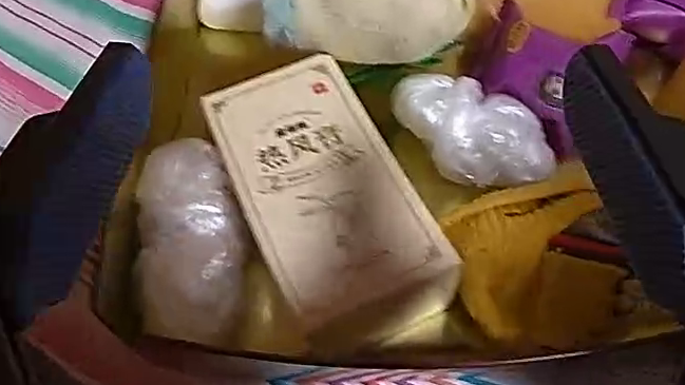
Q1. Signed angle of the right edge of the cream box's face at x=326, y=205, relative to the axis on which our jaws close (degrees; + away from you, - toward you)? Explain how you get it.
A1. Normal (right, down, forward): [-0.06, -0.45, -0.89]
Line between the fingertips: [1.00, 0.00, -0.01]
Result: -3

